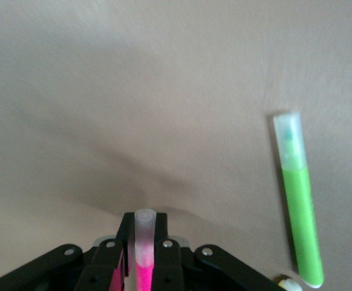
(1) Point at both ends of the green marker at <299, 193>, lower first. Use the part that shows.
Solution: <313, 287> and <287, 113>
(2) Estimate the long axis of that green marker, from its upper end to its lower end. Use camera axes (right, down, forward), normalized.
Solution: x=0.25, y=0.94, z=0.21
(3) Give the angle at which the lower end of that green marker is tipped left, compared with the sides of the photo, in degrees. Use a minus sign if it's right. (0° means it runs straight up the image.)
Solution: -9
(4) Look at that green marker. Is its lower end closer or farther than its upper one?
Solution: Farther
